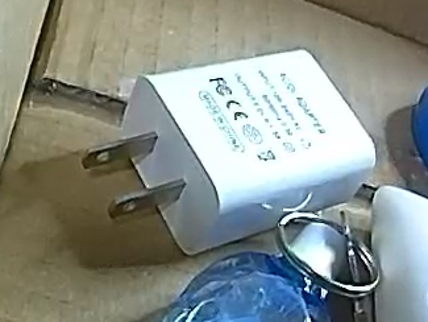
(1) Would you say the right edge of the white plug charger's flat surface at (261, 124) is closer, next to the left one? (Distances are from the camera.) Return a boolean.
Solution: False
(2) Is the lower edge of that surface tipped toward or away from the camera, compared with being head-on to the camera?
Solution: Toward the camera
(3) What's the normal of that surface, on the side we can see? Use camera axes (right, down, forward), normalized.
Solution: x=0.35, y=-0.60, z=-0.72
